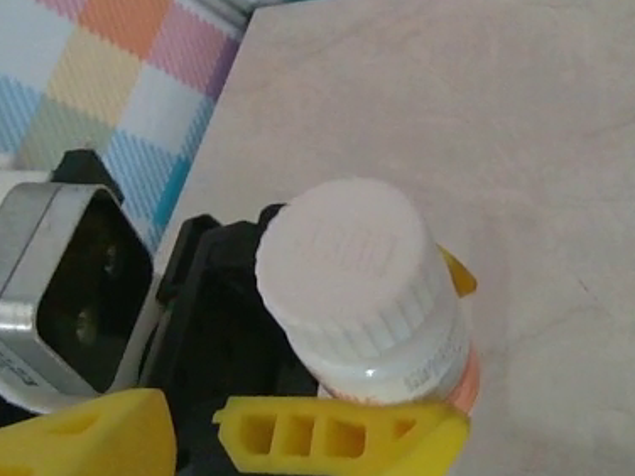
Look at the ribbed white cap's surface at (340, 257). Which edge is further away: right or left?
The left edge.

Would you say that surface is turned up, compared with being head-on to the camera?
Yes.

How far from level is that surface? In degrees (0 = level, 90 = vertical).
28 degrees.

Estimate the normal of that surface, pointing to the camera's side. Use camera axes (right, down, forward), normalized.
[-0.29, -0.50, -0.82]

